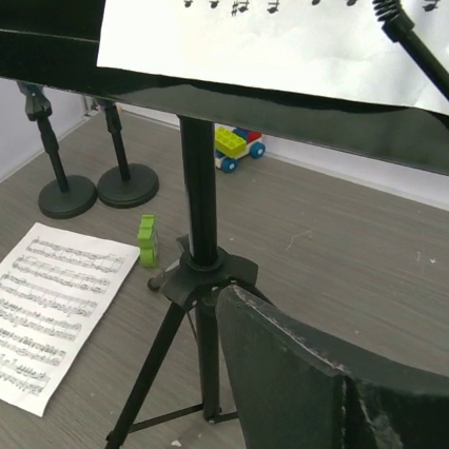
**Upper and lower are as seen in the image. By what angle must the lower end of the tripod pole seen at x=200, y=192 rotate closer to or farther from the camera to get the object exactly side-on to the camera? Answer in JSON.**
{"turn": "closer", "degrees": 44}

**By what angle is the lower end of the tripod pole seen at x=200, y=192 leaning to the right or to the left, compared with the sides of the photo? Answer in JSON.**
{"direction": "right", "degrees": 3}

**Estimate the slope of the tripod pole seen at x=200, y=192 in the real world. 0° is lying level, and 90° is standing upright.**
88°.

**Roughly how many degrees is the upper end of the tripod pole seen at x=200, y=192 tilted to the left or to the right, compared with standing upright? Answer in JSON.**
{"direction": "none", "degrees": 0}

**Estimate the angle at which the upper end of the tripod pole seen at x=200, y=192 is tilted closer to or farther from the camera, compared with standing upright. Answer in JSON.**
{"direction": "closer", "degrees": 2}

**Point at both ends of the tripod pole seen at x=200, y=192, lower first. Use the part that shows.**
x=205, y=268 and x=195, y=114

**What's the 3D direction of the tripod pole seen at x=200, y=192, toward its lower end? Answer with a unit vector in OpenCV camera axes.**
[0.01, 0.69, 0.72]

